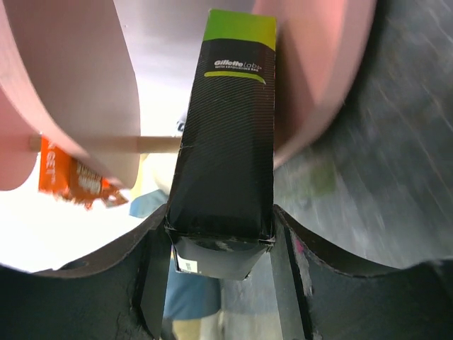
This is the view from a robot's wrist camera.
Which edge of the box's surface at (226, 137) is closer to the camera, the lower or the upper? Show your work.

Normal (right, down, forward): x=0.02, y=-0.51, z=-0.86
Result: lower

